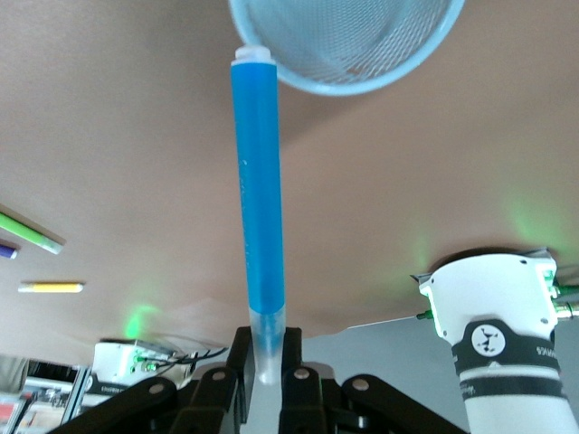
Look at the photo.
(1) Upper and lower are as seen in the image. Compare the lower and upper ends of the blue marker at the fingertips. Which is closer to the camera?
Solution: Upper
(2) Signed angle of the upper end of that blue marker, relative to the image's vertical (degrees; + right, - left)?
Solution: -4
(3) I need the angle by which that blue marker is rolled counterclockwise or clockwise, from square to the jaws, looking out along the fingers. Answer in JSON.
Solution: {"direction": "counterclockwise", "degrees": 1}
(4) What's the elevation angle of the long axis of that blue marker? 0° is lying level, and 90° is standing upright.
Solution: 36 degrees
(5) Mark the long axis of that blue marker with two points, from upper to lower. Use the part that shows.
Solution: [251, 46] and [272, 383]
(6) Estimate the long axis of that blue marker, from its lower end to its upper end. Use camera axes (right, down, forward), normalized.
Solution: [-0.03, -0.94, -0.35]
